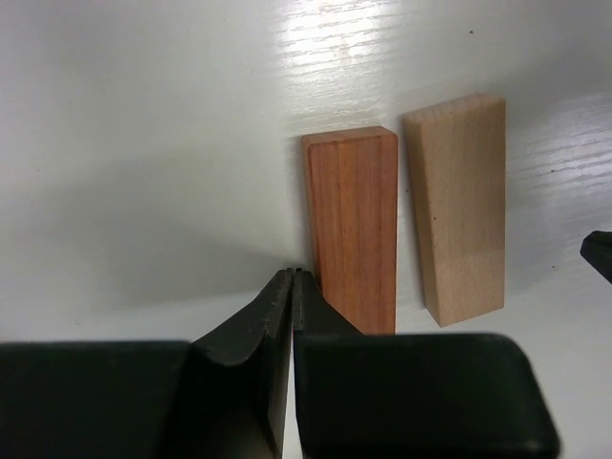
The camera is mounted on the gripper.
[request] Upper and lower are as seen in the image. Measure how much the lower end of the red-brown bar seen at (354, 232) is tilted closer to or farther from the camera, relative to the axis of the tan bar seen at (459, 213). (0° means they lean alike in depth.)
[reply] 0°
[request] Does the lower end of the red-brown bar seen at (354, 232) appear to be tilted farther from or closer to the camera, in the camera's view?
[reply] farther from the camera
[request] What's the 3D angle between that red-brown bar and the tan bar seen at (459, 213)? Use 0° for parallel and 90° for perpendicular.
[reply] 6°
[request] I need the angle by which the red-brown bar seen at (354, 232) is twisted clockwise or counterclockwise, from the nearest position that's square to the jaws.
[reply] 8° counterclockwise
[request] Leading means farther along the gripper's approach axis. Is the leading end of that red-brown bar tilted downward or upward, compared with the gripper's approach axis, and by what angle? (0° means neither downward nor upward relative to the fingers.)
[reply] 67° upward
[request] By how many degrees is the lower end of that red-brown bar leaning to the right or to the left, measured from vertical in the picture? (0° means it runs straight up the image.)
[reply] 6° to the right
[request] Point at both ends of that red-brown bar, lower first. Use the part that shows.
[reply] (364, 335) and (344, 130)
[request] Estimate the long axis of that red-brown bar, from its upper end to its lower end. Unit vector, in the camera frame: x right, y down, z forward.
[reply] [0.14, 0.88, 0.45]
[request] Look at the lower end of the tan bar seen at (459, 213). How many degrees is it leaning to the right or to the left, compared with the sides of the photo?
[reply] 4° to the right
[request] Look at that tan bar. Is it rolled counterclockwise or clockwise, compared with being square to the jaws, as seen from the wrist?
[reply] counterclockwise
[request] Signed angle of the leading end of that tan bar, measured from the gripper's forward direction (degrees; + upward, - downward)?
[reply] 67
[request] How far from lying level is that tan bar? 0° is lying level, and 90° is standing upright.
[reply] 1°
